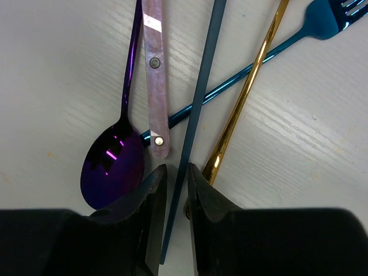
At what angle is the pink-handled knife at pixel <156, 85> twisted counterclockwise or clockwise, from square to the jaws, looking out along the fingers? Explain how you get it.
Ends: upper <152, 0>; lower <160, 158>
Axis, lower to upper (right, down, forward): (-0.03, -0.97, -0.23)
Fingers: (0.00, -0.76, 0.65)
Result: CCW by 1°
